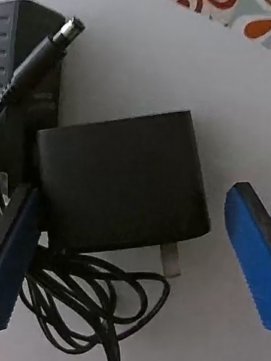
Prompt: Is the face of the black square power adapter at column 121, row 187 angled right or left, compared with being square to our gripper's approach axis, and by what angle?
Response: 3 deg left

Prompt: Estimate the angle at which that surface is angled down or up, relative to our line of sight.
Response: 3 deg down

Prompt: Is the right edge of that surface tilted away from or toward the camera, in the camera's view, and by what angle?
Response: 4 deg toward

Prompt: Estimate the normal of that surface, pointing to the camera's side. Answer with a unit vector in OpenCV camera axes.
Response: (-0.03, 0.03, -1.00)

